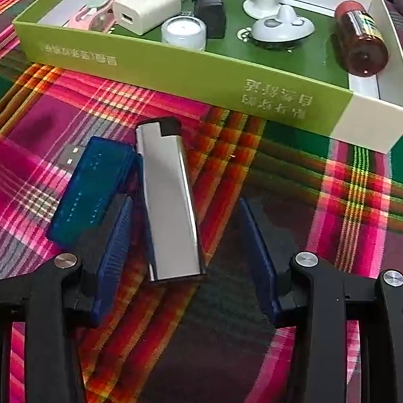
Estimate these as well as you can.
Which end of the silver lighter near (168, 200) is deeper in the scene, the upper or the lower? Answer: Upper
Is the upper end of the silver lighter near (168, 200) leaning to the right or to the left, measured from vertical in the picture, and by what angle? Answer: Left by 7°
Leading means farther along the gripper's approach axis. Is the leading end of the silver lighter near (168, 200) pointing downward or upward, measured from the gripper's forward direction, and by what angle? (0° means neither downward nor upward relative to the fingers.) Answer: Up by 38°
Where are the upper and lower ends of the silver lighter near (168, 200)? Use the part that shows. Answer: (158, 118) and (179, 282)
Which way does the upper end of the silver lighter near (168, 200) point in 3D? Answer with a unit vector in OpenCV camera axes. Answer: [-0.17, -0.91, 0.37]
